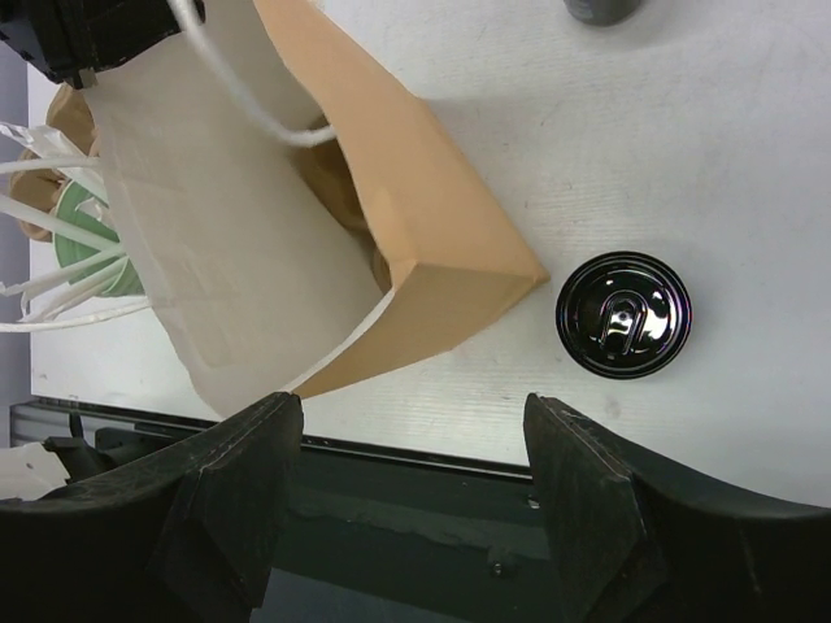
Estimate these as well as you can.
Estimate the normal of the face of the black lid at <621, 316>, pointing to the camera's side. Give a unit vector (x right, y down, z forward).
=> (-0.59, 0.15, -0.80)
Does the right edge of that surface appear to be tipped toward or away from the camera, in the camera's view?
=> Toward the camera
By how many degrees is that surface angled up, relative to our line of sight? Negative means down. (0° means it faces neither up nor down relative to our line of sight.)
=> -9
